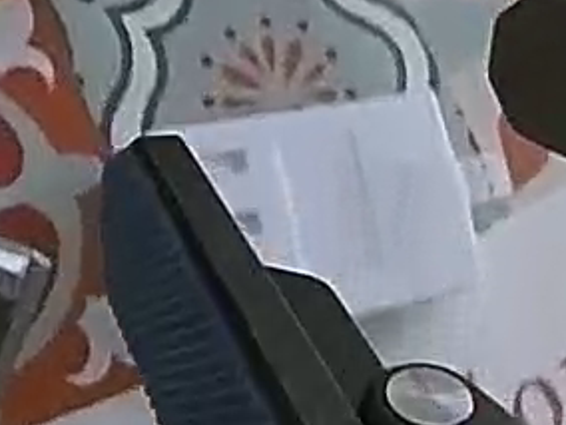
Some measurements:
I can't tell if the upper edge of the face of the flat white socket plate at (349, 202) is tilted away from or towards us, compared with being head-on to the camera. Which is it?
Away from us
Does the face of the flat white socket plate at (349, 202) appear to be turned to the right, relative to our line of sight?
Yes
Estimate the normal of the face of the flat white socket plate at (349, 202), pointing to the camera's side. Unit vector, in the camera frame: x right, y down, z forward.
(0.38, -0.28, -0.88)
